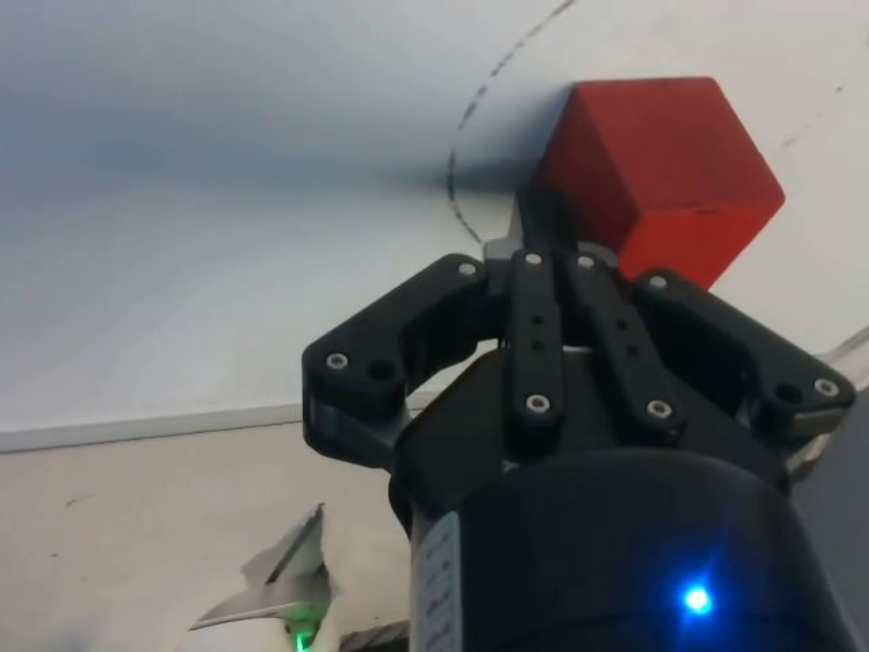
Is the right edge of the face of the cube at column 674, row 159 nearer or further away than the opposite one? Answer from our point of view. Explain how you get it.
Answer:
Normal (right, down, forward): (0.18, -0.59, -0.79)
Result: Further away.
